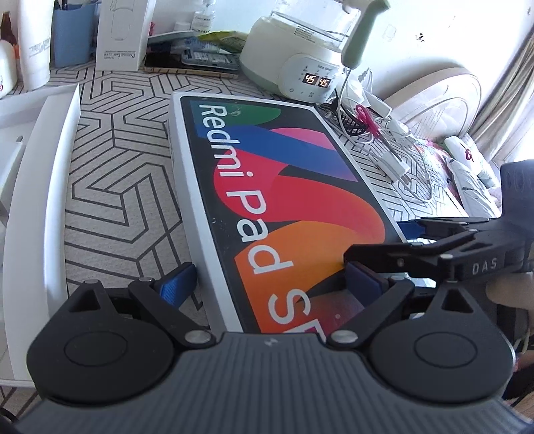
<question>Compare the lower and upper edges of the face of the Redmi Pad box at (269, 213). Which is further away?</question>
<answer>The upper edge</answer>
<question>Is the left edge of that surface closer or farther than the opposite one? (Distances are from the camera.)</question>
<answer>Closer</answer>
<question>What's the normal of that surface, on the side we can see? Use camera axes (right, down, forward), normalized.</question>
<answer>(0.36, -0.54, -0.76)</answer>
